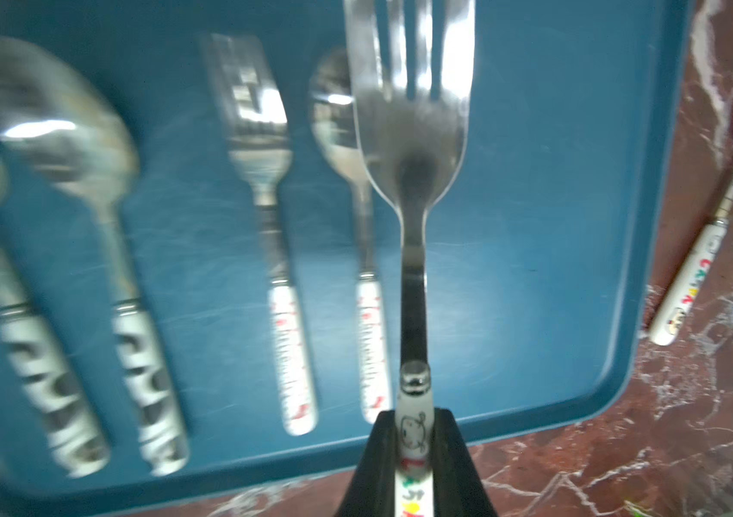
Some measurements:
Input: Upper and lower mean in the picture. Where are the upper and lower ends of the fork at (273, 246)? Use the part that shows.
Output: (241, 35) and (303, 434)
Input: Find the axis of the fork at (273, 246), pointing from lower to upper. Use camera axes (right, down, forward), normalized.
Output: (-0.11, -0.98, -0.17)
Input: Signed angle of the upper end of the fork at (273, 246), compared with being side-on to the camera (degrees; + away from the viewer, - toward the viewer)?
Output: -7
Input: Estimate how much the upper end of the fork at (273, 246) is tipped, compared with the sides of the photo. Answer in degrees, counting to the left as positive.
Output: 9
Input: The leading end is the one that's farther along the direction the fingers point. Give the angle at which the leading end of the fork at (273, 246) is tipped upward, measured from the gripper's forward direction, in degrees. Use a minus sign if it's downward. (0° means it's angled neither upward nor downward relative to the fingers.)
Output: 73
